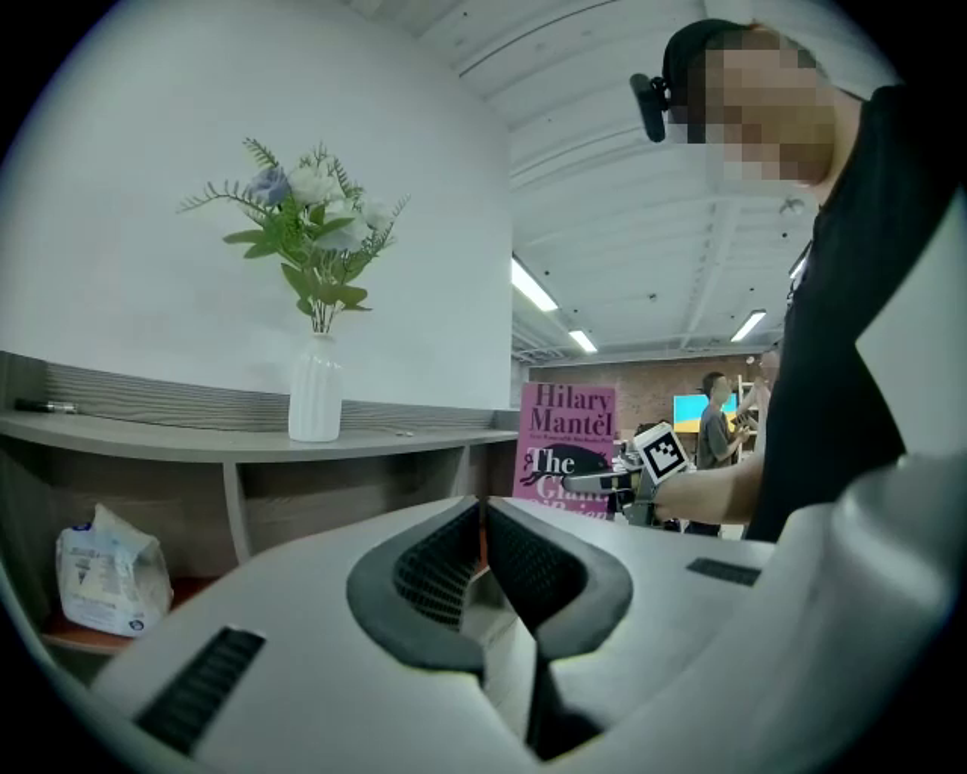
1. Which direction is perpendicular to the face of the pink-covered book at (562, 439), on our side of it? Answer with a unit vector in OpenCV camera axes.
x=-0.12, y=-0.19, z=-0.97
